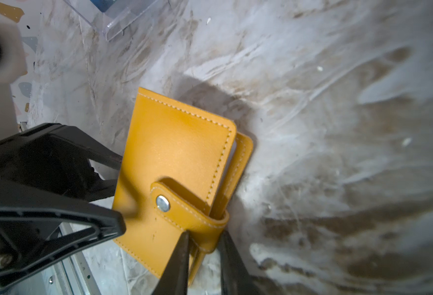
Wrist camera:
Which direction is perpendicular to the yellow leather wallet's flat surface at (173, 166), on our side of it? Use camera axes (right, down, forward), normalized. (-0.35, 0.08, -0.93)
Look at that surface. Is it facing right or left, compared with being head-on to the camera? Left.
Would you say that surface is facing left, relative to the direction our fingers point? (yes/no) Yes.
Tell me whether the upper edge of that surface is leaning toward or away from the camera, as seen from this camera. Toward the camera.
